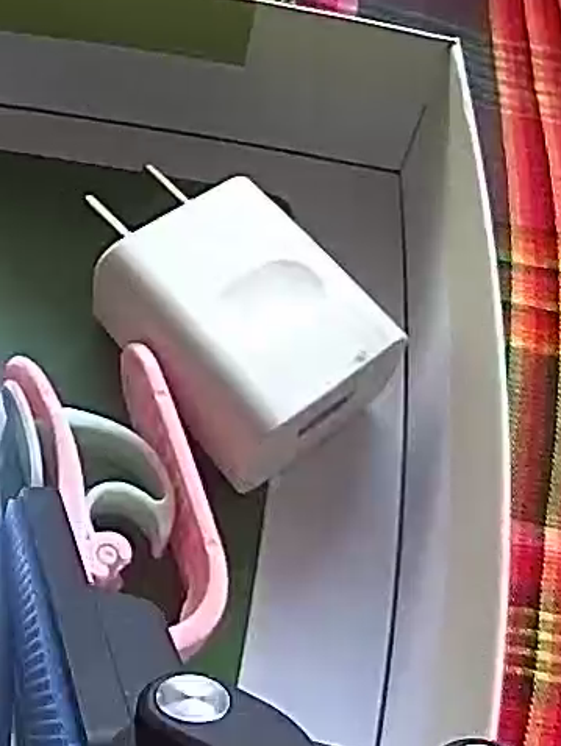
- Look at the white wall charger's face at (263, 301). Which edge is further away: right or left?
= Right.
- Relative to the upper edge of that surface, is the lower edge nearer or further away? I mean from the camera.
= Nearer.
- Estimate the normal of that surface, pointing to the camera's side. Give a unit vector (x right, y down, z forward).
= (0.19, -0.51, -0.84)
